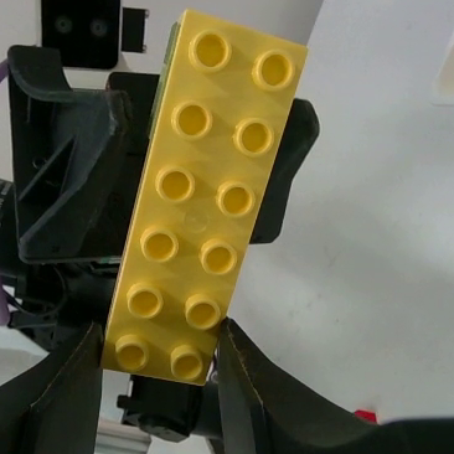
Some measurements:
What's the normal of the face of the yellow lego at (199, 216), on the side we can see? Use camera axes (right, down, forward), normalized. x=0.13, y=0.19, z=-0.97
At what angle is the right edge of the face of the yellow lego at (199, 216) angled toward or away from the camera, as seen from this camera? Away by 4°
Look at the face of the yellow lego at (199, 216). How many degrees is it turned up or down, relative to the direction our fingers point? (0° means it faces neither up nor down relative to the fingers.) Up by 35°
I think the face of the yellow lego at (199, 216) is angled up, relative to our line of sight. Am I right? No
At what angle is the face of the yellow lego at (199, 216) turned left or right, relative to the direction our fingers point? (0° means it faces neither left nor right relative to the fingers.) Right by 2°
